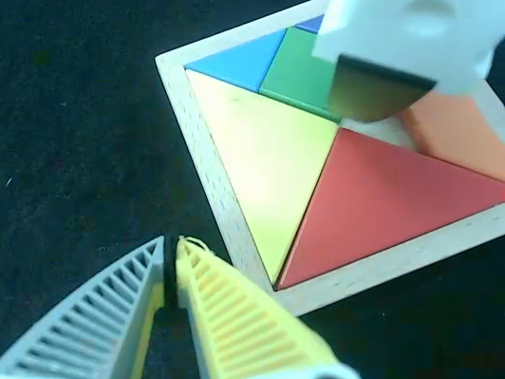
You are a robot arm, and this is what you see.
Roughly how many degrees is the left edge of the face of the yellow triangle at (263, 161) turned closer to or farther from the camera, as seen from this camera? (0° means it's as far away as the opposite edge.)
Closer by 5°.
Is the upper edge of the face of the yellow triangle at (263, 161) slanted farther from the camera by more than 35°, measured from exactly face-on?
No.
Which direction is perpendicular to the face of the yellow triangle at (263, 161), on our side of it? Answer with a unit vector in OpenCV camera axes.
x=0.05, y=-0.33, z=-0.94
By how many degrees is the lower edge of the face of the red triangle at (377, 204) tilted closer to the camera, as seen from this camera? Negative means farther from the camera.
18
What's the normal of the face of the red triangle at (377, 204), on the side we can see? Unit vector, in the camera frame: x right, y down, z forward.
x=0.05, y=-0.33, z=-0.94
